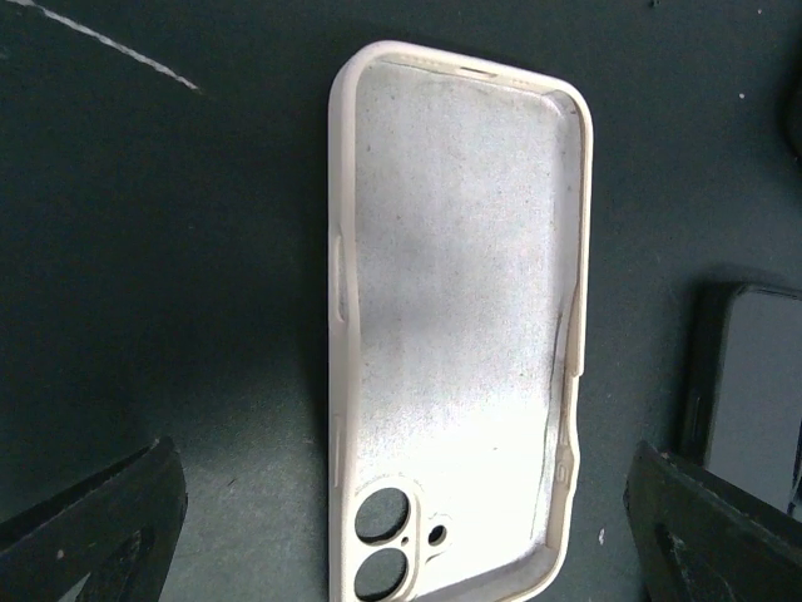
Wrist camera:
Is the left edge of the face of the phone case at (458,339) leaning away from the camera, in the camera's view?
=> no
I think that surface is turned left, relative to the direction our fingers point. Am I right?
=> no
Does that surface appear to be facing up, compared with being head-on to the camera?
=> no
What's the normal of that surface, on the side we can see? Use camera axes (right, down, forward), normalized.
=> x=0.41, y=0.11, z=-0.90
